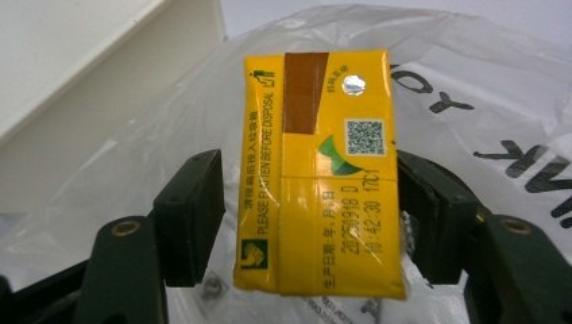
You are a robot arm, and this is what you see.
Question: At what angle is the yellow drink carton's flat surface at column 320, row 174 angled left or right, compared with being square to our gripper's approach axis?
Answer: Left by 4 degrees.

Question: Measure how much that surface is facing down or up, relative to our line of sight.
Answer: Up by 12 degrees.

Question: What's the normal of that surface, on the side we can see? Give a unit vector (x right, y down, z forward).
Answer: (-0.05, -0.25, -0.97)

